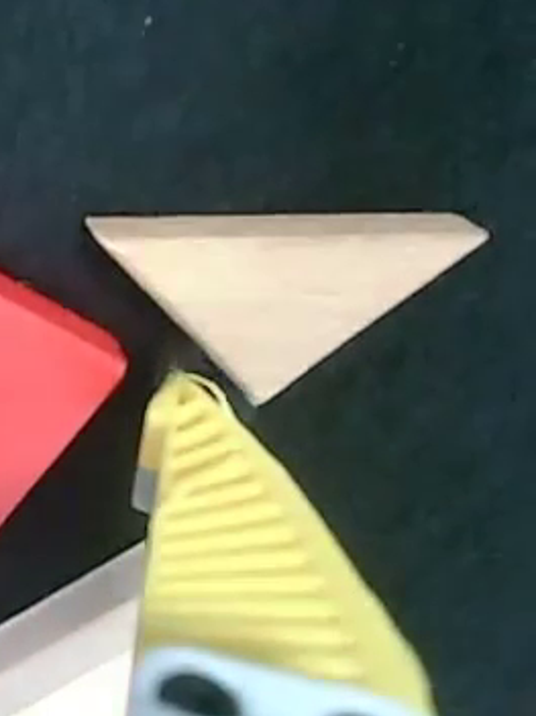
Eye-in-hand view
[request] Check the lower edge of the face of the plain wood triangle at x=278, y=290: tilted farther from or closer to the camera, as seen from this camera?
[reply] farther
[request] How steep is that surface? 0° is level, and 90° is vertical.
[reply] 3°
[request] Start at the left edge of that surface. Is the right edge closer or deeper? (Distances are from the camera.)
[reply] deeper
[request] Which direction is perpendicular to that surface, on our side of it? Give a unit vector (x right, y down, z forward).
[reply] x=0.35, y=0.53, z=-0.77
